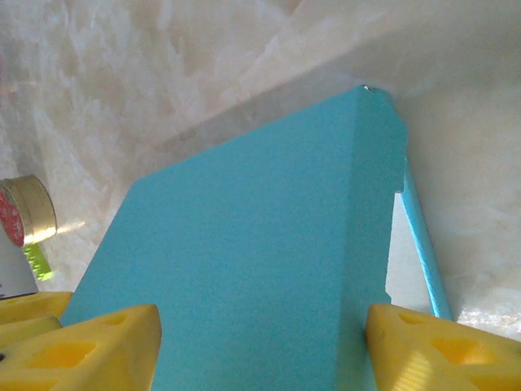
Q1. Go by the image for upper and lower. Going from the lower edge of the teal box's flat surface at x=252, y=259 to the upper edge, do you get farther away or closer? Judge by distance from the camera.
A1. farther away

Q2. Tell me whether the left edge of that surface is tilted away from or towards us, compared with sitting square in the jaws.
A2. away from us

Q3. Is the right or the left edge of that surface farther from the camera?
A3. the left edge

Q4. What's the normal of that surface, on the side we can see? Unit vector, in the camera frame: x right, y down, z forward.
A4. [-0.62, -0.50, -0.60]

